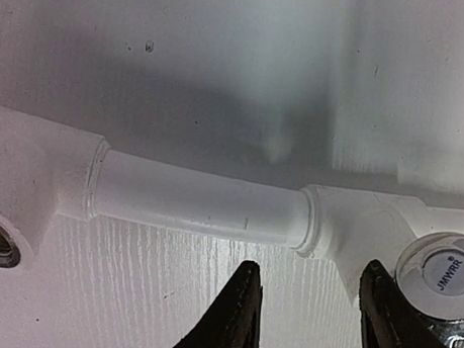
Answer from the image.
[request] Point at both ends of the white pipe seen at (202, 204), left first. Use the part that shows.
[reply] (97, 178) and (308, 223)
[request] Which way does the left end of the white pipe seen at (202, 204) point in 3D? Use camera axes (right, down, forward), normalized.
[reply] [-0.96, -0.21, -0.21]
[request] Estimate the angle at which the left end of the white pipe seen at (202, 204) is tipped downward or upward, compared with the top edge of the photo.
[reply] 12° up
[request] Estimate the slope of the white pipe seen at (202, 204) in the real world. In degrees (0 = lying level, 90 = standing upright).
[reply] 0°
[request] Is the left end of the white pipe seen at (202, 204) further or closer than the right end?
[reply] Closer
